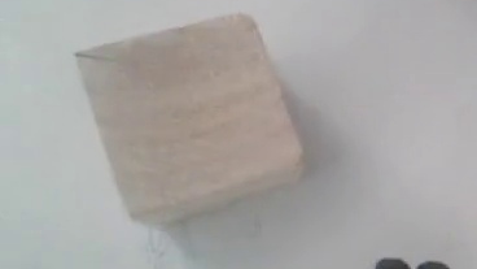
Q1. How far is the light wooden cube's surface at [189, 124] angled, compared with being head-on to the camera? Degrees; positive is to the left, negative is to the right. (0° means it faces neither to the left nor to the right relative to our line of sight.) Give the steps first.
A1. Normal (right, down, forward): [-0.04, -0.17, -0.98]
Result: 7

